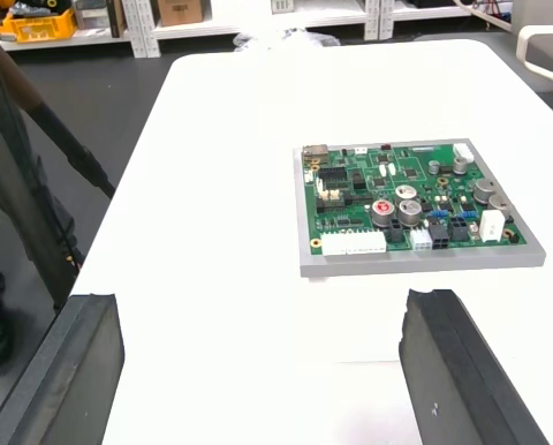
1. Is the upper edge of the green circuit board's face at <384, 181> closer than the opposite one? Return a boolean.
False
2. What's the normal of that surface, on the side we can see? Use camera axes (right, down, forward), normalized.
x=-0.04, y=-0.70, z=-0.71
